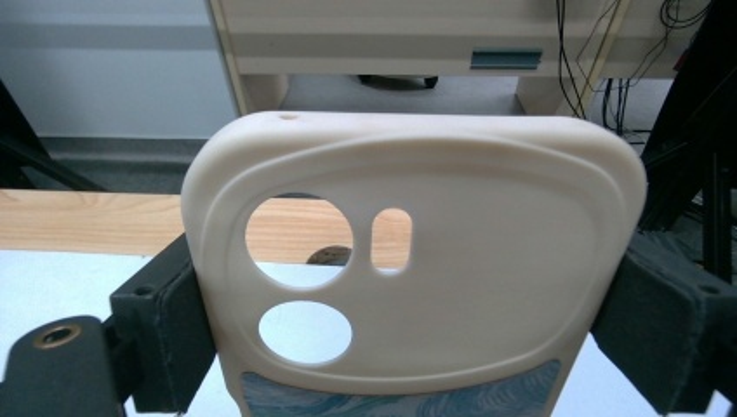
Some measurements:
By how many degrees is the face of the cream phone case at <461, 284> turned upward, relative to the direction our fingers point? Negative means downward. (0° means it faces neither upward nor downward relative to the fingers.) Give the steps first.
Normal (right, down, forward): (0.03, 0.39, -0.92)
Fingers: (-0.01, -0.31, 0.95)
Result: -5
